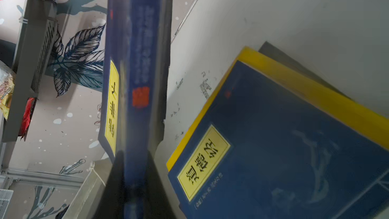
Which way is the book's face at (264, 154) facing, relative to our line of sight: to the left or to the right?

Left.

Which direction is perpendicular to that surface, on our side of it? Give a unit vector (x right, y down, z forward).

x=-0.66, y=-0.07, z=-0.75

